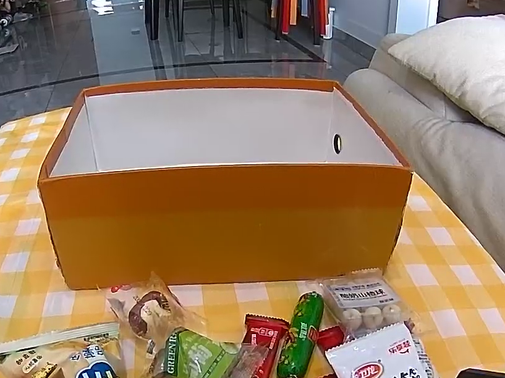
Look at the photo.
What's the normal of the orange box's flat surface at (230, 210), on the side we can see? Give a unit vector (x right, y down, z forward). x=0.12, y=0.51, z=-0.85
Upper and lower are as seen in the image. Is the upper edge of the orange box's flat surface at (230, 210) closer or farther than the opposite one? Closer
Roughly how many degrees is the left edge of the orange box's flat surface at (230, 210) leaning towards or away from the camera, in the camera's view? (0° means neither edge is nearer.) 6 degrees towards
